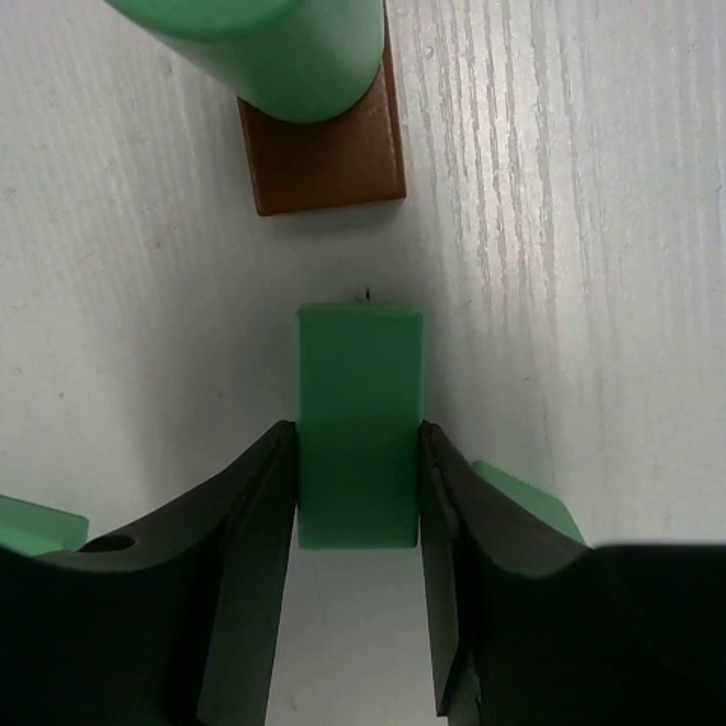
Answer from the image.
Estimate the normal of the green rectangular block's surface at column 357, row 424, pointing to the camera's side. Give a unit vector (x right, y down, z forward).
(0.02, 0.20, -0.98)

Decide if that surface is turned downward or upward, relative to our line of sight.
Down

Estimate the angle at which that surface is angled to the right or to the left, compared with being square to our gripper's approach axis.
Right by 4 degrees

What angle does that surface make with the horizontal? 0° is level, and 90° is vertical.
6 degrees

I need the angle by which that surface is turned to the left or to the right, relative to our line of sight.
Right by 1 degree

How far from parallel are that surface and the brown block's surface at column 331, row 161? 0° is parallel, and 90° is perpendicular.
6 degrees

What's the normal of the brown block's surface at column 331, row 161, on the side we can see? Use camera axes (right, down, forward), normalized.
(-0.06, 0.26, -0.96)

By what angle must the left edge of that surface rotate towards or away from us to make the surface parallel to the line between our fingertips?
Turn it towards us by 1 degree

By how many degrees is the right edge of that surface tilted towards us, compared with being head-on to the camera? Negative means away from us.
6

